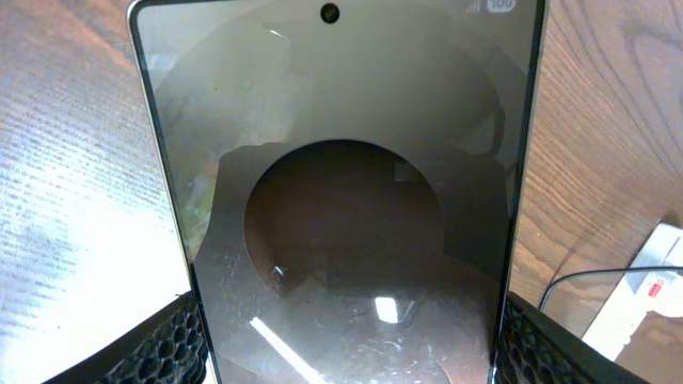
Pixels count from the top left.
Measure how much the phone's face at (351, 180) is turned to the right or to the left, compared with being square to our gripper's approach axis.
1° left
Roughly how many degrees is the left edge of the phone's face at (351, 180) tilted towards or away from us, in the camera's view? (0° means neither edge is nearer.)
0°
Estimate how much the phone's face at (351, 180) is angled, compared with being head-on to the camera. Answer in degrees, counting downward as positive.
20
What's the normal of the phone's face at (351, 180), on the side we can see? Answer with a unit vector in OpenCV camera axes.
[-0.03, 0.37, -0.93]
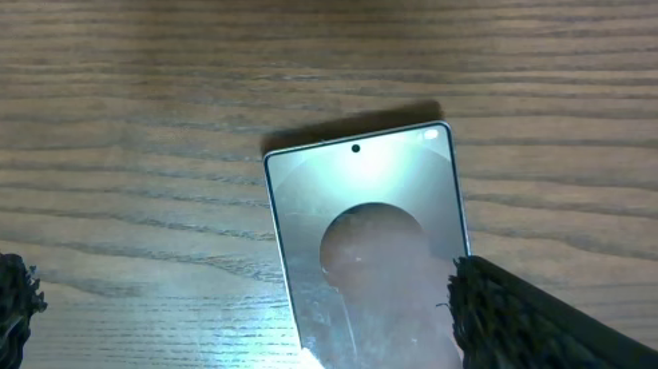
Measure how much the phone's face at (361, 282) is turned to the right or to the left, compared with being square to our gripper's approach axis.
1° left
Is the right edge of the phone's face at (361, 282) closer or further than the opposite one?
Further
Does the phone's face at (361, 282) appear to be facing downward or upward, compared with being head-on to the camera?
Down
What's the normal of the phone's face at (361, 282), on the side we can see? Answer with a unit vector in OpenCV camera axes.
[0.18, 0.30, -0.94]
